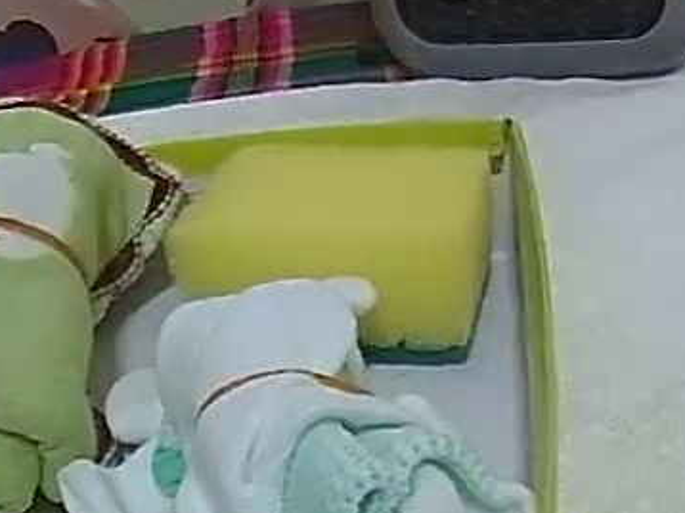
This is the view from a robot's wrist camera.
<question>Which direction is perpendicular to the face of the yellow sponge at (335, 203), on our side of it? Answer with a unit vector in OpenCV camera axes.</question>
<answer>(-0.11, -0.86, -0.51)</answer>
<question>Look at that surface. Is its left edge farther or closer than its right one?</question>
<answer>farther</answer>
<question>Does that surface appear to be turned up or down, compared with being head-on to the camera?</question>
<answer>up</answer>
